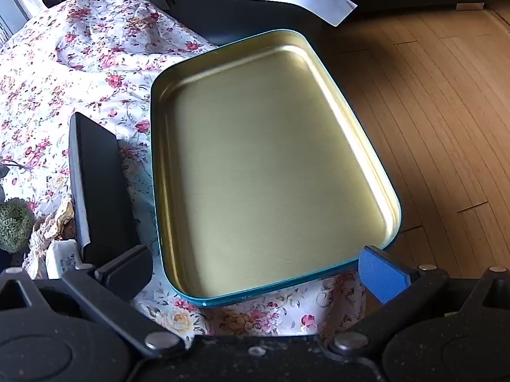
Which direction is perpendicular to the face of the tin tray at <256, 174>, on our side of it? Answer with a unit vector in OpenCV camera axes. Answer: x=-0.18, y=-0.45, z=-0.87
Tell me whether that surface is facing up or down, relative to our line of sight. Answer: Up.
